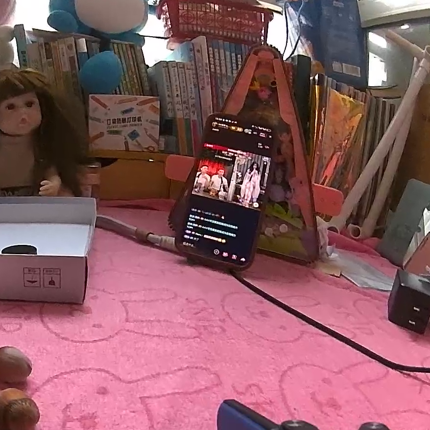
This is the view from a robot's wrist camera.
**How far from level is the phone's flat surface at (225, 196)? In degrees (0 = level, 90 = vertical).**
60 deg

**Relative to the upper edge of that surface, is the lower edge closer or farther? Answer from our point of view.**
closer

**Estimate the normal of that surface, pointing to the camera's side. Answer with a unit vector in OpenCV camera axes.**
[-0.01, -0.33, -0.94]

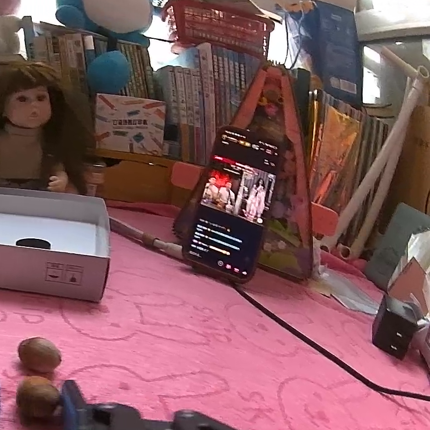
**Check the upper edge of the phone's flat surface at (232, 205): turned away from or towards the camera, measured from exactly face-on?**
away from the camera

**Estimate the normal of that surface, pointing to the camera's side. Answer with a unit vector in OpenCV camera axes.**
[0.05, -0.35, -0.94]

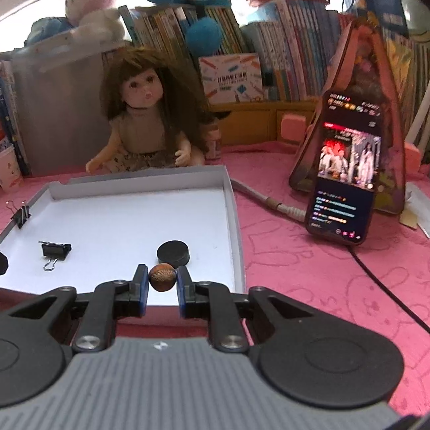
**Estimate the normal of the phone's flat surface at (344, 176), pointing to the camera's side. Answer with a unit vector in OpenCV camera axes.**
[-0.32, 0.10, -0.94]

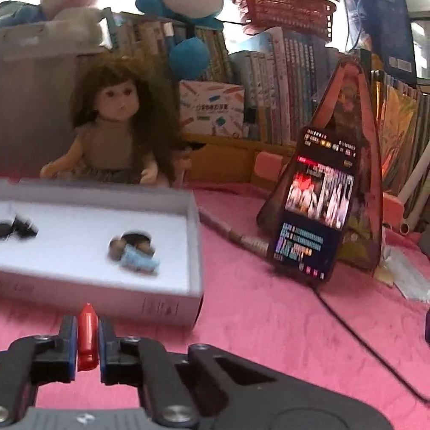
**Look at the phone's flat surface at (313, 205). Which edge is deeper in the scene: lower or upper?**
the upper edge

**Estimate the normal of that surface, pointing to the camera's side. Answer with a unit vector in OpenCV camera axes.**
[-0.17, -0.17, -0.97]

